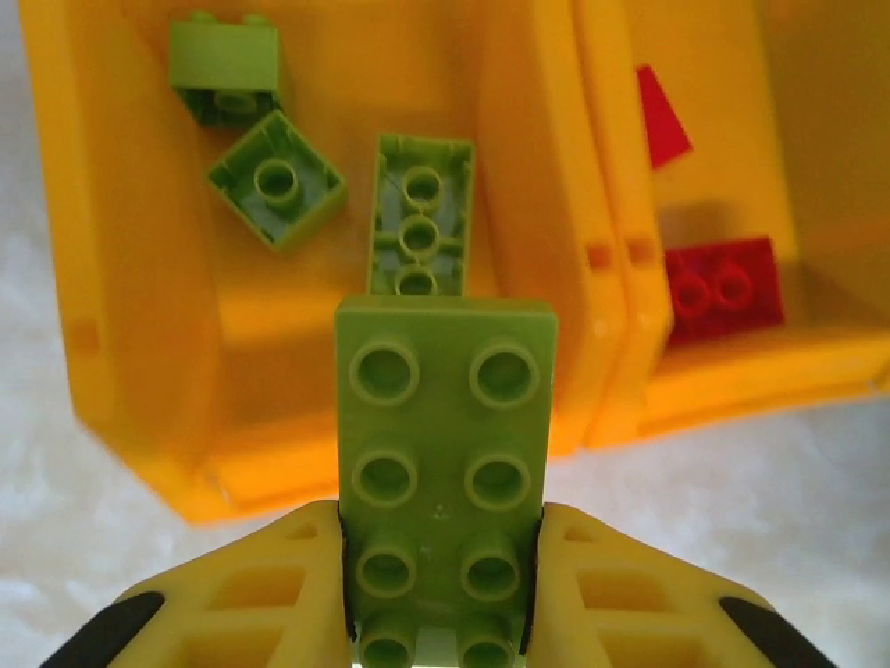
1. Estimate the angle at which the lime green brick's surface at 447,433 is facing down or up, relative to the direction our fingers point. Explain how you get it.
Normal (right, down, forward): x=0.00, y=0.22, z=-0.98
Fingers: x=-0.01, y=-0.43, z=0.90
Result: up by 13 deg
